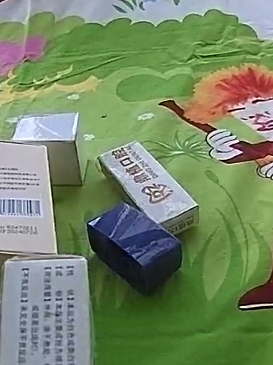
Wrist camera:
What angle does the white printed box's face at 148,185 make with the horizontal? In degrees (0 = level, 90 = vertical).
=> 1 deg
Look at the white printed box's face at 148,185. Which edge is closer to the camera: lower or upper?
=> lower
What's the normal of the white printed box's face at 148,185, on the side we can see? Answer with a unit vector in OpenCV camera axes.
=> (-0.12, -0.74, -0.66)
